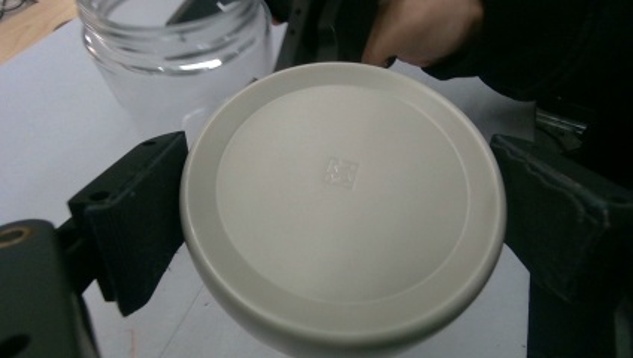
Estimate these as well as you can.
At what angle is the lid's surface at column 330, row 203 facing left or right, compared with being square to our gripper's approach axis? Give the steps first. Normal (right, down, forward): (0.00, -0.45, -0.89)
Fingers: (0.00, -0.30, 0.95)
Result: 0 degrees.
